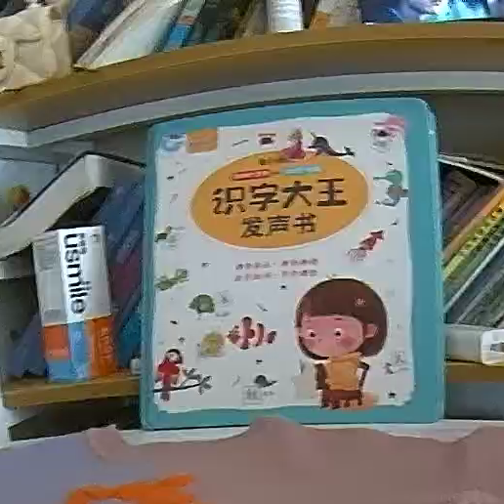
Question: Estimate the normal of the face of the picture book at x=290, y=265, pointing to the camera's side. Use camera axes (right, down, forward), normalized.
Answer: x=-0.26, y=-0.30, z=-0.92

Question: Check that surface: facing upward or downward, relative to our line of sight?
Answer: Upward.

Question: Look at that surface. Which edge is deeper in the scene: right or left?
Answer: The left edge.

